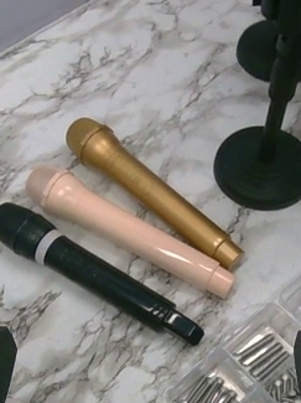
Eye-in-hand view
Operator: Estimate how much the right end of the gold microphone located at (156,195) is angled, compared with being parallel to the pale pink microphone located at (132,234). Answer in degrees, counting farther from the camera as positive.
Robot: -5
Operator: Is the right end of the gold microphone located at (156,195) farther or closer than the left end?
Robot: closer
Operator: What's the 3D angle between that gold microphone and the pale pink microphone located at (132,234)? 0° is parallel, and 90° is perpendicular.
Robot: 13 deg
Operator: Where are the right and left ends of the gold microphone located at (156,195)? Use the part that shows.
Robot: (236,262) and (72,124)
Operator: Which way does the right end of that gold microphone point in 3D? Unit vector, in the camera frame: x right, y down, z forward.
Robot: (0.71, 0.60, -0.38)
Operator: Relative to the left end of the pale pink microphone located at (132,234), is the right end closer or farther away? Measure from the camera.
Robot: closer
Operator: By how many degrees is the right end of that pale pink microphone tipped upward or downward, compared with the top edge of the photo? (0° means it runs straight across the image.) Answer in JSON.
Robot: {"direction": "down", "degrees": 28}
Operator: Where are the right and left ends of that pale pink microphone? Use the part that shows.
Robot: (231,287) and (28,178)
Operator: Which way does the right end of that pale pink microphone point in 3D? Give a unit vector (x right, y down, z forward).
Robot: (0.85, 0.43, -0.29)
